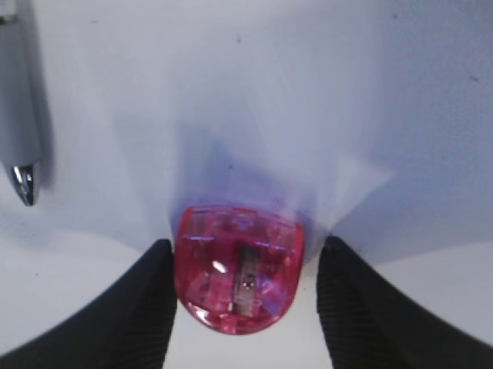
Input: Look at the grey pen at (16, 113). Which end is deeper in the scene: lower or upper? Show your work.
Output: Ends: upper (9, 15); lower (24, 206)
Axis, lower to upper (right, down, forward): [0.22, -0.83, -0.52]
Result: lower
